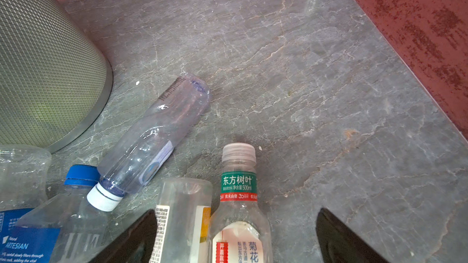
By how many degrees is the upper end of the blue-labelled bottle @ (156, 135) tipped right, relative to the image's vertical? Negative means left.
40
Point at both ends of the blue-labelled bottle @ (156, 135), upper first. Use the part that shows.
(202, 80) and (96, 207)
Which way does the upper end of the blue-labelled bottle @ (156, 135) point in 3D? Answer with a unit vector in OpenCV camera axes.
(0.57, -0.78, 0.25)
